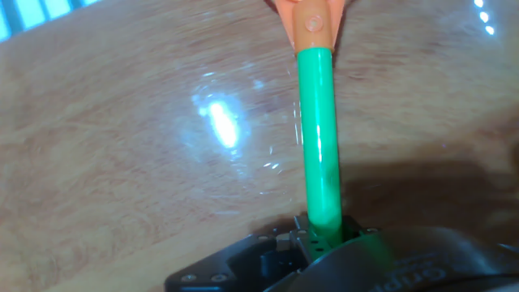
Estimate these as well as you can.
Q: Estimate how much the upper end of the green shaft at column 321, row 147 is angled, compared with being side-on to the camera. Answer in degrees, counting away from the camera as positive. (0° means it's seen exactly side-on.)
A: 6
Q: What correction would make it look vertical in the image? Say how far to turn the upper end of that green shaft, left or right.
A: turn it right by 4 degrees
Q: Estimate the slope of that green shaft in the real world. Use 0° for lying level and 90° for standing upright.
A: 7 degrees
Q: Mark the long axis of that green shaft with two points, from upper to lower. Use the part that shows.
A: column 313, row 48 and column 328, row 247
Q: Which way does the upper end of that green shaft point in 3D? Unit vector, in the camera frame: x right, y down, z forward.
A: (-0.06, -0.99, 0.11)
